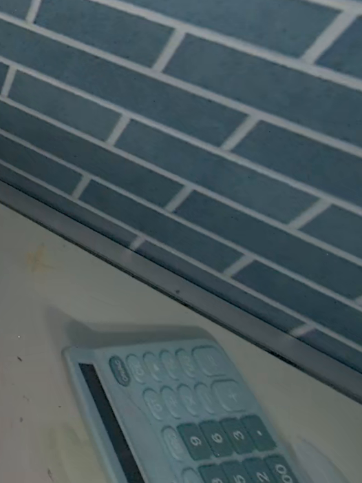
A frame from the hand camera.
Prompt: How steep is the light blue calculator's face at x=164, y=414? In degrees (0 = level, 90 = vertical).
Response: 7°.

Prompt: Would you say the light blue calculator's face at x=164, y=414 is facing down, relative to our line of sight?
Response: No.

